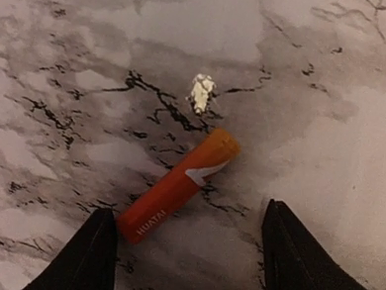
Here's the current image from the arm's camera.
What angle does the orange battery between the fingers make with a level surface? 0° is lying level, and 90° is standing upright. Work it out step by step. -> Ends: right <231, 136>; left <122, 234>
Axis, left to right (right, down, forward): (0.72, -0.69, -0.06)
Up: (0.03, 0.02, -1.00)
Result: 4 deg
